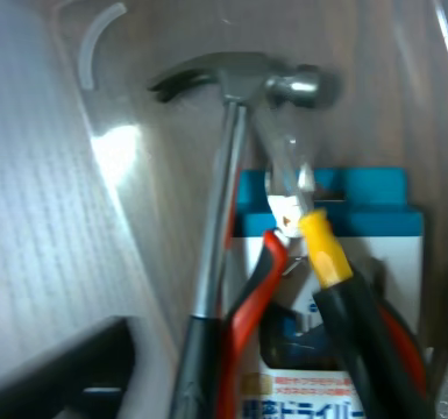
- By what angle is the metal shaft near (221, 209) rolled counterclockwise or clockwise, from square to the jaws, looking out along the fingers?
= 9 degrees clockwise
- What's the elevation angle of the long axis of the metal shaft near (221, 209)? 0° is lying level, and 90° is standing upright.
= 16 degrees
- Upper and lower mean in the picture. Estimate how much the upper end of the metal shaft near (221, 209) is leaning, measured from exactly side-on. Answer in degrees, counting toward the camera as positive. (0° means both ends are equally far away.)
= -9
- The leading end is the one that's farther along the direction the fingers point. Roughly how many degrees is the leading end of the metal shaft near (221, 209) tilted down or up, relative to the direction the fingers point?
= 55 degrees up
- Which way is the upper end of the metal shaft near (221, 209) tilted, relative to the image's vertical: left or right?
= Right
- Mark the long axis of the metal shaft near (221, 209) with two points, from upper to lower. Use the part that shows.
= (239, 104) and (202, 317)
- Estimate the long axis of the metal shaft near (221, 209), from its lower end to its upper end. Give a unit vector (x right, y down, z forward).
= (0.16, -0.98, 0.14)
